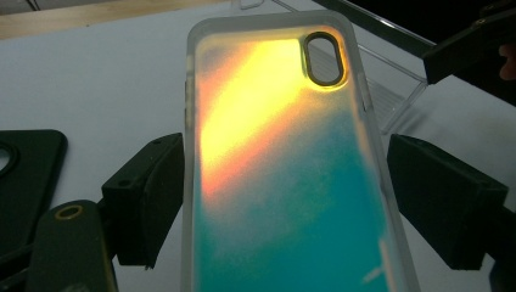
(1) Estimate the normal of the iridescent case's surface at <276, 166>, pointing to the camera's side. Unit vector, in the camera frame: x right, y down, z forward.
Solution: x=-0.02, y=-0.35, z=-0.93
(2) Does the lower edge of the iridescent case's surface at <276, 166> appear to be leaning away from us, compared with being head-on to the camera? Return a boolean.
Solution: False
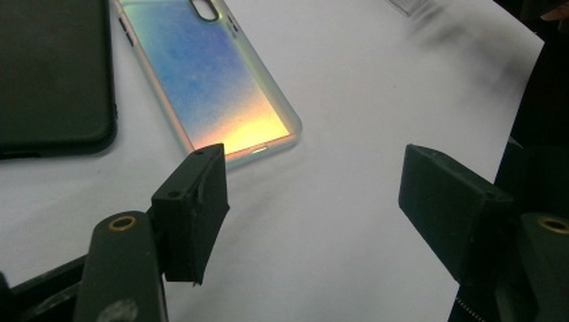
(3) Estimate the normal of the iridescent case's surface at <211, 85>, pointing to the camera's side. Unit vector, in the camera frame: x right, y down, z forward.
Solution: x=0.34, y=-0.46, z=-0.82
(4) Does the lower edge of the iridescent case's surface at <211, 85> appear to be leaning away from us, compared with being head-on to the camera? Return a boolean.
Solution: False
